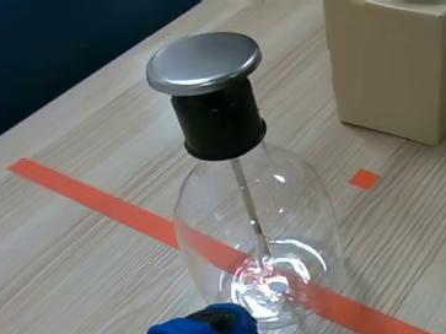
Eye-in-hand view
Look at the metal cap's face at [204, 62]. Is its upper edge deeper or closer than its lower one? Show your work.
Normal (right, down, forward): x=-0.25, y=-0.77, z=-0.58
Result: Deeper
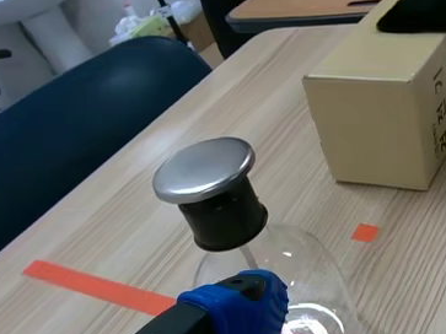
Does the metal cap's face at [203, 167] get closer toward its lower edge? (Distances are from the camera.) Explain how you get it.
Normal (right, down, forward): x=-0.35, y=-0.79, z=-0.50
Result: Yes
